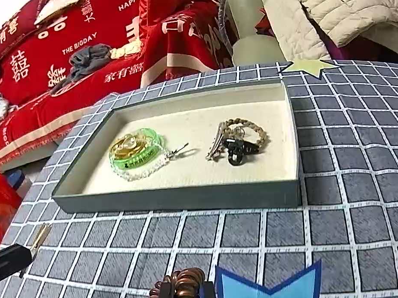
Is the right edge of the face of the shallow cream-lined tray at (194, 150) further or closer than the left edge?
closer
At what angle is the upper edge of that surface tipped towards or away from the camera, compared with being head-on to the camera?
54° away
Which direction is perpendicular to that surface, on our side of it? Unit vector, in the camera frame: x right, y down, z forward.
[-0.27, -0.78, -0.57]
